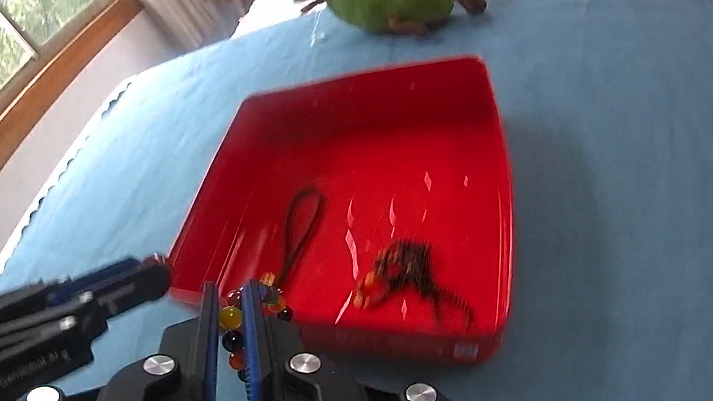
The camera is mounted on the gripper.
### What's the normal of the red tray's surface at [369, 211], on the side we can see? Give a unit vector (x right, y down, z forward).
x=-0.27, y=-0.59, z=-0.76

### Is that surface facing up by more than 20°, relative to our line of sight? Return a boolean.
true

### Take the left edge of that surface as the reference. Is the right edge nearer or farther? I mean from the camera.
nearer

